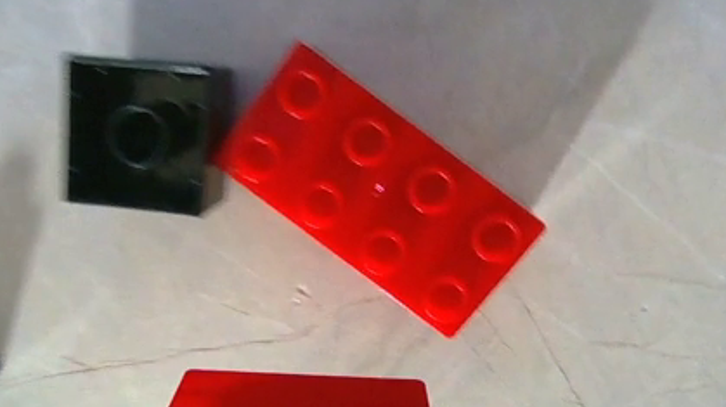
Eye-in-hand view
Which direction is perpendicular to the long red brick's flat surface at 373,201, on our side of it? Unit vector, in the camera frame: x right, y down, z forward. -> (-0.04, 0.11, -0.99)
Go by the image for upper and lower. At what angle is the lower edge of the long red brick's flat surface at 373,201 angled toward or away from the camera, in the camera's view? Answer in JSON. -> {"direction": "away", "degrees": 6}
